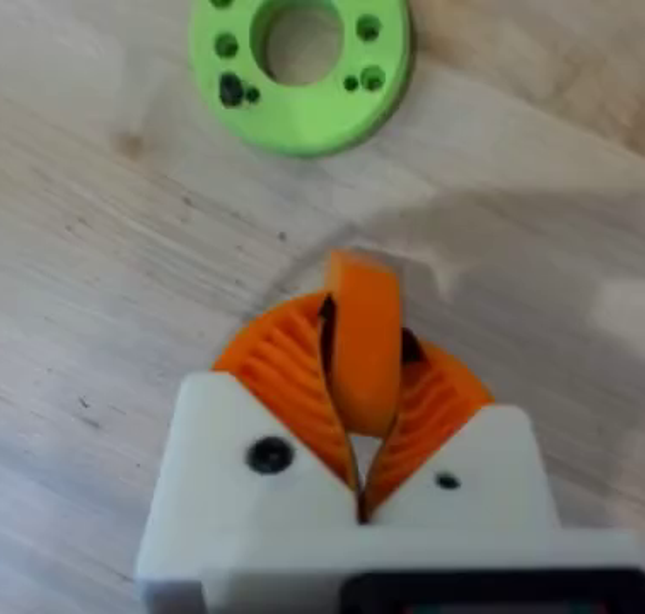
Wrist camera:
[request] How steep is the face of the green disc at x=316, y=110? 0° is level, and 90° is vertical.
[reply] 1°
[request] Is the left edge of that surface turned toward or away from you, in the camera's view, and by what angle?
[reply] Away from me by 10°
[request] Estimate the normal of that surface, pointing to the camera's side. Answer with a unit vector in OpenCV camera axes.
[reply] x=-0.16, y=0.14, z=-0.98
